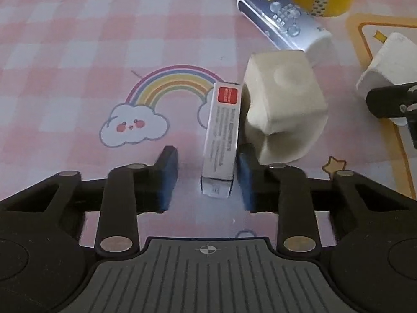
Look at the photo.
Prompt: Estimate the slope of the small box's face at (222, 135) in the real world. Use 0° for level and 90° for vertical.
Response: 1 deg

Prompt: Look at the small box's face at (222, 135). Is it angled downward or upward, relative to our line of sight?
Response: upward

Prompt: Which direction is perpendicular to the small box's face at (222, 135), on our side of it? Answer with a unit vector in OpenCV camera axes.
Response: [-0.01, -0.37, -0.93]

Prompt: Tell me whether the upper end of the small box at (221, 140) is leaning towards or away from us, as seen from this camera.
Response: away from us

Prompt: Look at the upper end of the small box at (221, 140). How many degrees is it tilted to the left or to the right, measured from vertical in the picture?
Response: to the right by 4 deg

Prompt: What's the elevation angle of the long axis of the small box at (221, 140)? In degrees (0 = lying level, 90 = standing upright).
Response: 2 deg

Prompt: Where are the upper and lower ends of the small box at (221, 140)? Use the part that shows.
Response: (225, 82) and (217, 198)

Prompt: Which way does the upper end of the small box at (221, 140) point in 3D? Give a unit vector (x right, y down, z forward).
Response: [0.08, -0.93, 0.35]

